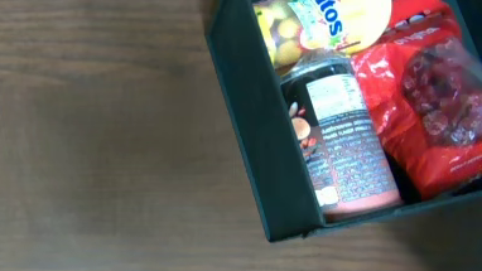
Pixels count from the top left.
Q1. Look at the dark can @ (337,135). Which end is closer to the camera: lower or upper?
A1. The lower end.

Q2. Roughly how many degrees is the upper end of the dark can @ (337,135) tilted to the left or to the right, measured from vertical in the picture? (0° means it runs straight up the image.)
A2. To the left by 17 deg.

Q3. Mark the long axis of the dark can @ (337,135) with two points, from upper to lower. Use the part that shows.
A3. (312,56) and (361,213)

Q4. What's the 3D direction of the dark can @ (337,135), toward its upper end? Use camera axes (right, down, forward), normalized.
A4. [-0.28, -0.94, 0.21]

